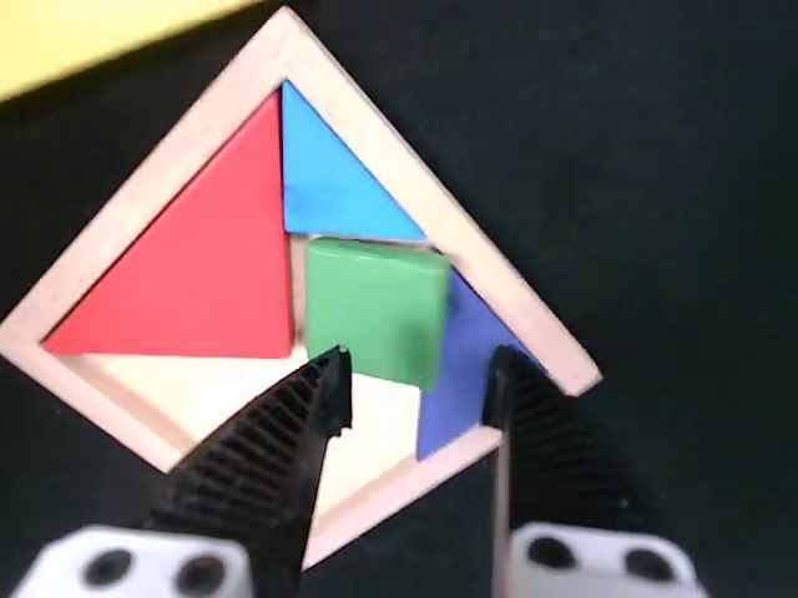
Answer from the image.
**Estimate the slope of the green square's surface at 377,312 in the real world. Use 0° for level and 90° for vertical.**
7°.

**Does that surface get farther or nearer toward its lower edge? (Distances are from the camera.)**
Farther.

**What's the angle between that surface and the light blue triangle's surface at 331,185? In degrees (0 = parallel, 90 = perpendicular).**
8°.

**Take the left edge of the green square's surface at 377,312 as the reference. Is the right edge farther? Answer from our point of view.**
No.

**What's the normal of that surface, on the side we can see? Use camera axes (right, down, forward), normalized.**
(-0.10, 0.43, -0.90)

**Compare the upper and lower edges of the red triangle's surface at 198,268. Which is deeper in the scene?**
Lower.

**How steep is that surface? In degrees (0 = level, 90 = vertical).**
1°.

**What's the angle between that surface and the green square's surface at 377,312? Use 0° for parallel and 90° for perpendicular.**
6°.

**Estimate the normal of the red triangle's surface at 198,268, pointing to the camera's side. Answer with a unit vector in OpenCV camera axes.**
(0.00, 0.45, -0.89)

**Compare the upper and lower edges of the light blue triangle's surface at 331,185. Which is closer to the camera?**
Upper.

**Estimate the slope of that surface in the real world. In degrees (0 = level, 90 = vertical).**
3°.

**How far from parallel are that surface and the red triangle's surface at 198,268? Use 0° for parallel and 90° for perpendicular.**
3°.

